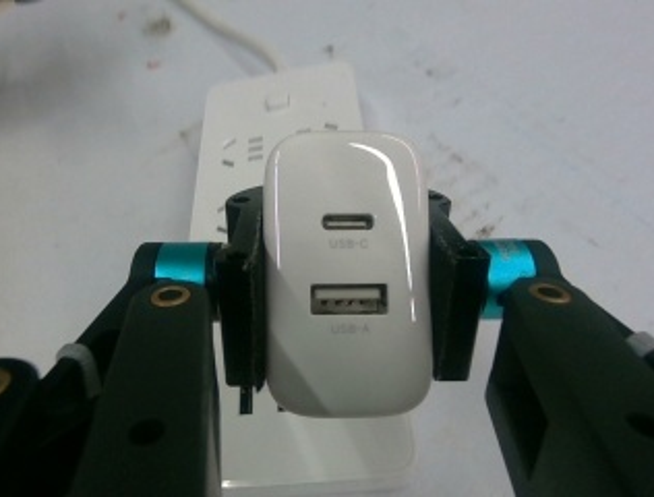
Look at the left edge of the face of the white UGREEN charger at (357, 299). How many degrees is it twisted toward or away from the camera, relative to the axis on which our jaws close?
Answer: away by 5°
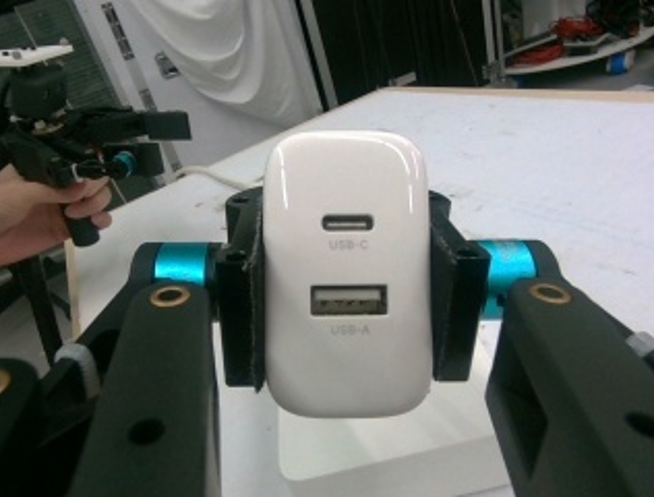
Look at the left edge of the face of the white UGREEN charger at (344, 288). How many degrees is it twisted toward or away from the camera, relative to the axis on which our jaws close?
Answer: away by 5°
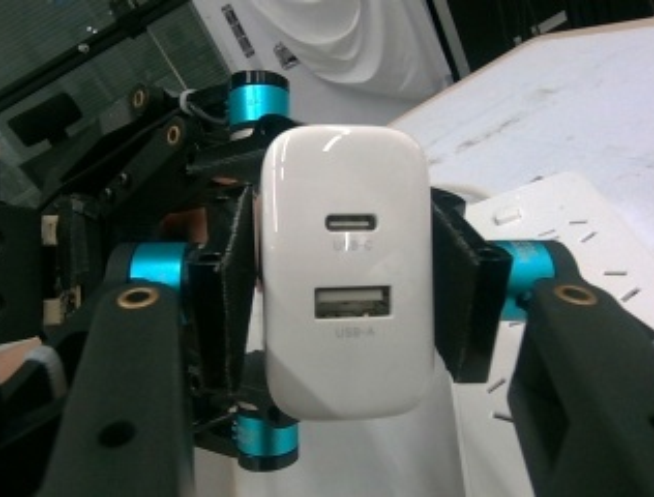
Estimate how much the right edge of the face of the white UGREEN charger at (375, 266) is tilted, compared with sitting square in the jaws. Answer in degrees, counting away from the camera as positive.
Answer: 6
